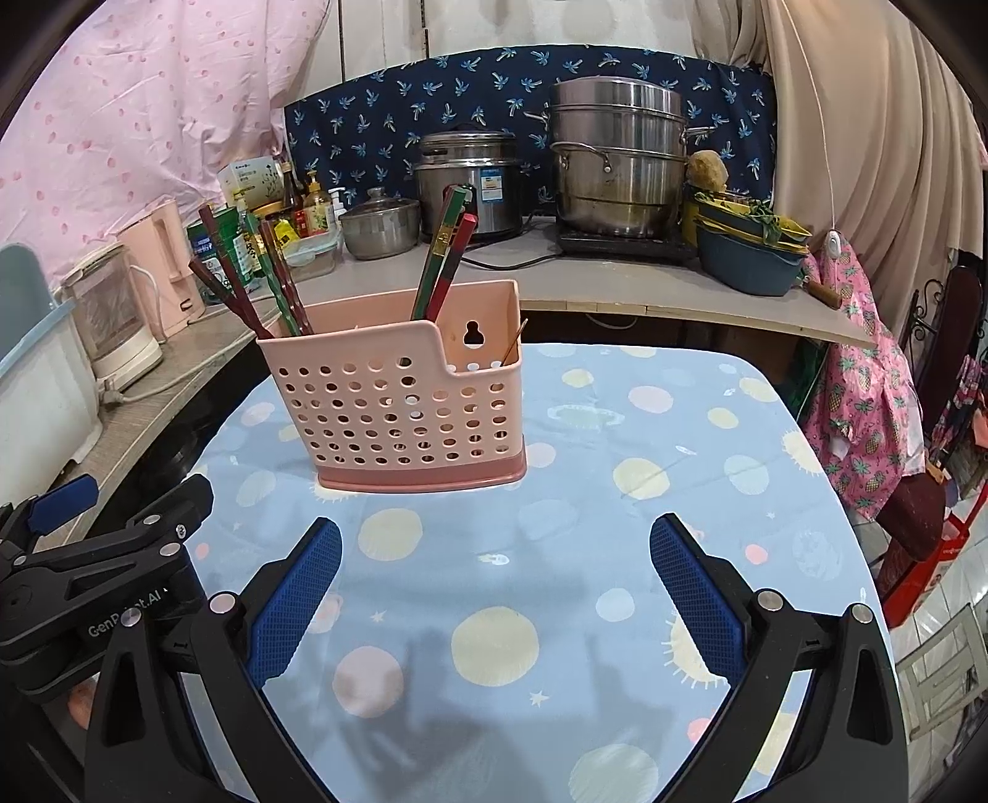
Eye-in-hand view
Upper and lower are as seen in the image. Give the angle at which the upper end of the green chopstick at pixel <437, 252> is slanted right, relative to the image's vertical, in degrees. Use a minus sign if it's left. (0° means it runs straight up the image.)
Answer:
18
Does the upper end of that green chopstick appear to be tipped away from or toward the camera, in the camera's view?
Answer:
toward the camera
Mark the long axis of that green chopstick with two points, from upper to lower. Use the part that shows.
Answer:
<460, 185> and <416, 321>
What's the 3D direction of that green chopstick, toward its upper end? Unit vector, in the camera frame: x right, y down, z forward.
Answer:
(0.35, -0.72, -0.60)
